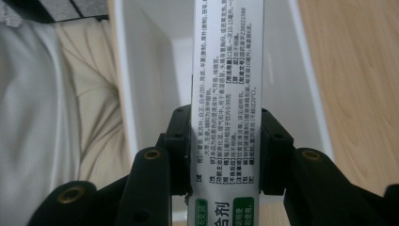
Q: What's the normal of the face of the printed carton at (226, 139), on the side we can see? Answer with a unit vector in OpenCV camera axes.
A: (-0.02, -0.03, -1.00)
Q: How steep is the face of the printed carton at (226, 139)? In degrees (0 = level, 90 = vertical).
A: 6 degrees
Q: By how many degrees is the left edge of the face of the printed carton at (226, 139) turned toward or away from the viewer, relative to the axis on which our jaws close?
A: 2 degrees away from the viewer
